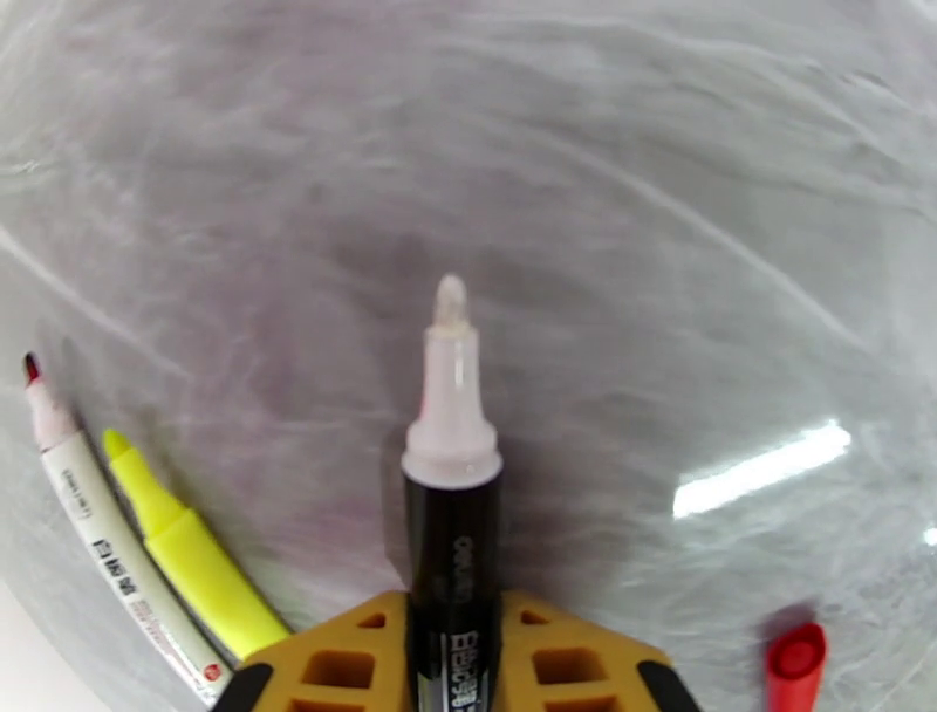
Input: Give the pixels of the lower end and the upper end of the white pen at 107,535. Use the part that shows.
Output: 222,696 and 29,354
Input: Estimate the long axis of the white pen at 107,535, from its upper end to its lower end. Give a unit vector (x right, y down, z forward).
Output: [0.30, 0.93, 0.21]
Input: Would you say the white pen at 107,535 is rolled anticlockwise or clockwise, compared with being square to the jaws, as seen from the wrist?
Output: Anticlockwise
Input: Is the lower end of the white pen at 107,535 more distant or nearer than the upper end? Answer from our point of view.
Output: More distant
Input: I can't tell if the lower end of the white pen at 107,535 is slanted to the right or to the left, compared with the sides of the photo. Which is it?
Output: Right
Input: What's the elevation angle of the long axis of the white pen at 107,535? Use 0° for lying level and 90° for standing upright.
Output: 2 deg
